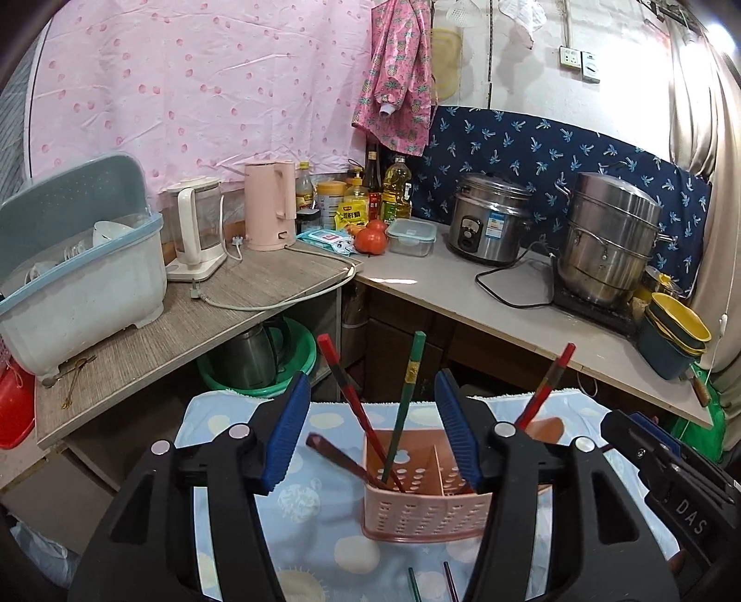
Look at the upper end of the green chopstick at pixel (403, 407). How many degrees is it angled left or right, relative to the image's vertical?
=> Right by 14°
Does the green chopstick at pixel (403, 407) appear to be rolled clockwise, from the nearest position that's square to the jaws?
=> Yes
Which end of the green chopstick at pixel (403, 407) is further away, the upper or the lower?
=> The lower end
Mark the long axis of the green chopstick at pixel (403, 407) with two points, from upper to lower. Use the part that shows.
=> (421, 331) and (383, 482)
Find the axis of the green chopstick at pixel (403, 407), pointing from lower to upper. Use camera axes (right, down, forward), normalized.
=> [0.15, -0.97, -0.21]
